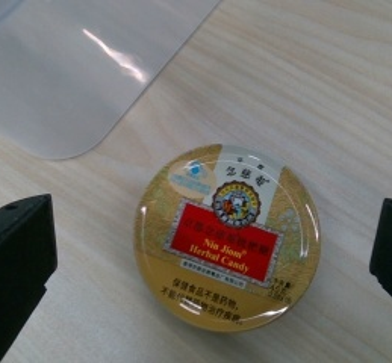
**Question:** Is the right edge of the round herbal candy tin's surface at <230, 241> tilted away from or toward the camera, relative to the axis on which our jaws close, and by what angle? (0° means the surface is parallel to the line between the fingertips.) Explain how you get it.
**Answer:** Normal (right, down, forward): x=0.02, y=-0.21, z=-0.98
Line between the fingertips: x=1.00, y=0.01, z=0.06
Result: 2° toward

